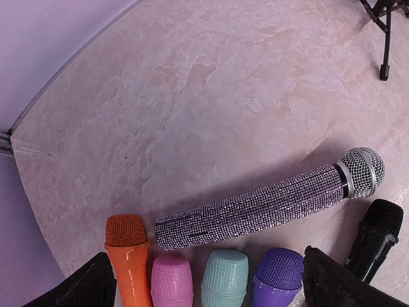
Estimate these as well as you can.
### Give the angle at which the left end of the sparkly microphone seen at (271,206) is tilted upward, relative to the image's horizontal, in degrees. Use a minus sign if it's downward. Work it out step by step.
Ends: left (156,238); right (382,161)
Result: -19

